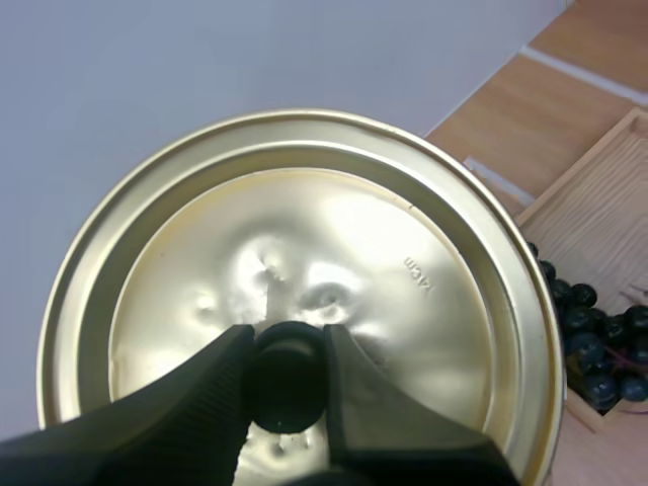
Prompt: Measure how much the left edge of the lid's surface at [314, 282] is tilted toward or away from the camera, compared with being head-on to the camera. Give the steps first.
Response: Normal (right, down, forward): [-0.09, -0.06, -0.99]
Result: away from the camera by 7 degrees

